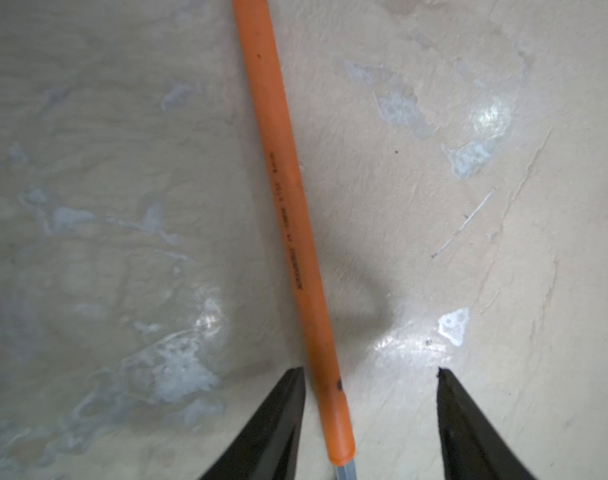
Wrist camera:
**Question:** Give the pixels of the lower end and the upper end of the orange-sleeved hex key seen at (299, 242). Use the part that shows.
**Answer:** (347, 478) and (248, 0)

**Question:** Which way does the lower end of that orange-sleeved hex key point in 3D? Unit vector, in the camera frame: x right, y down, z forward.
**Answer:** (0.21, 0.96, 0.17)

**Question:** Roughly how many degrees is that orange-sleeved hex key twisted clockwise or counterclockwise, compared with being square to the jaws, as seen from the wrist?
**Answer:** 10 degrees counterclockwise

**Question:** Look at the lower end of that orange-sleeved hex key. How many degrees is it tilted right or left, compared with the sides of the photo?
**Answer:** 12 degrees right

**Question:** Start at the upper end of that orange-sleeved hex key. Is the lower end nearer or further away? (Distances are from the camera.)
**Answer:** further away

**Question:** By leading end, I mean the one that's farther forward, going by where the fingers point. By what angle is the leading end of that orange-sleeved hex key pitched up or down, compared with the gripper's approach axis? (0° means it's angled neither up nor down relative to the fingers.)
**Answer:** 74 degrees up

